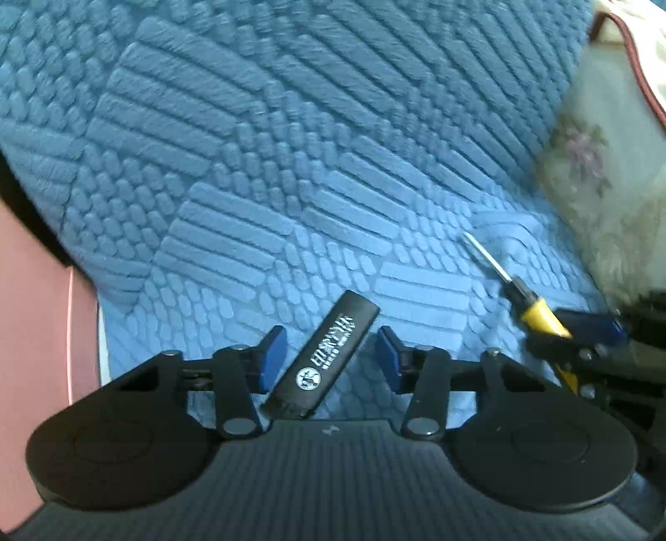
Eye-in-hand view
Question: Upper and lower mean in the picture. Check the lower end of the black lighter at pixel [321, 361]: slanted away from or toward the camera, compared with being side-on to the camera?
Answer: Toward

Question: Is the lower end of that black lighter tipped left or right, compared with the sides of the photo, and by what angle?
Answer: Left by 35°

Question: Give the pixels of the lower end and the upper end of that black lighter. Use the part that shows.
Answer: [277, 423] and [364, 297]

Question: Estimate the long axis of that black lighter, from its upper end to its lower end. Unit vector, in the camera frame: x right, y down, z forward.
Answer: [-0.54, 0.72, -0.44]

